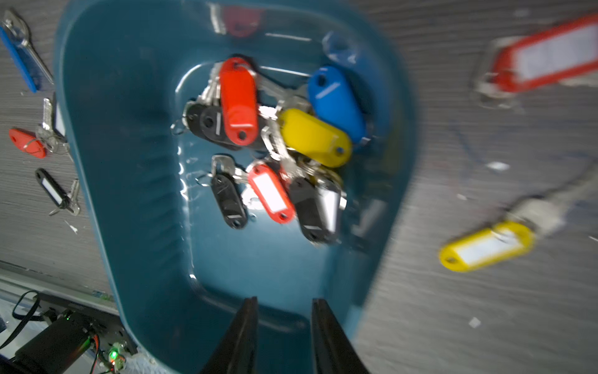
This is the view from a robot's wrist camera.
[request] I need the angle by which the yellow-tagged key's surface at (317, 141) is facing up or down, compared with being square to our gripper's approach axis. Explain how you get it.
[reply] Normal (right, down, forward): [-0.21, 0.43, -0.88]
Fingers: [-0.03, -0.44, 0.90]
Result: 0°
